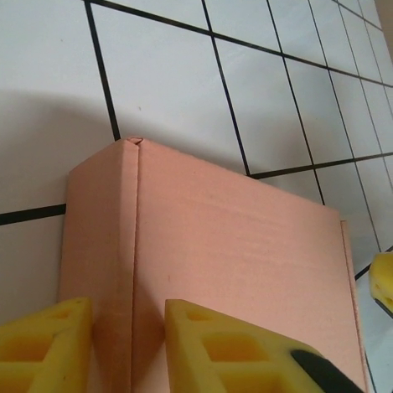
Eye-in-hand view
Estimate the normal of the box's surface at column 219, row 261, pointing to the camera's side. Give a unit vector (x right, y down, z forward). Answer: x=0.75, y=-0.21, z=-0.63
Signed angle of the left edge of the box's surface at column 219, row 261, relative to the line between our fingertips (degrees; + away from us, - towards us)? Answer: -37
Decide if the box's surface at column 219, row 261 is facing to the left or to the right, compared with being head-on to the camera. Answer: right
